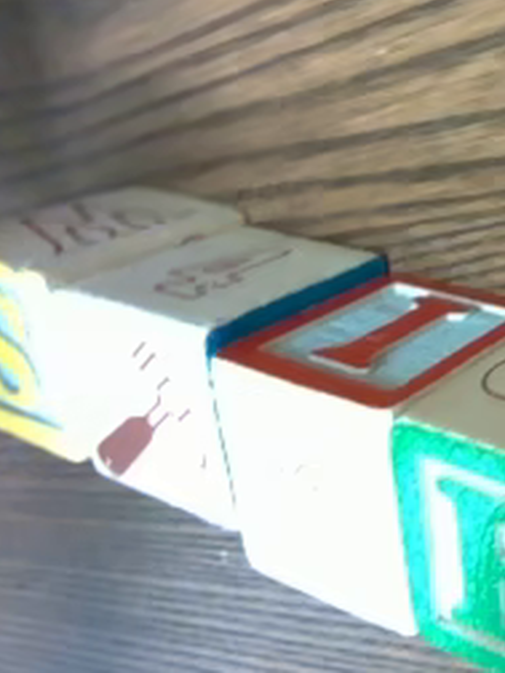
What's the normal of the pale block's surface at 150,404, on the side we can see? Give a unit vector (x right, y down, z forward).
x=-0.76, y=0.34, z=-0.55
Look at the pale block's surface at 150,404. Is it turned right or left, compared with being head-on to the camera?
Left.
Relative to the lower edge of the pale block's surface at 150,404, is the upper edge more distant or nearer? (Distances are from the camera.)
Nearer.
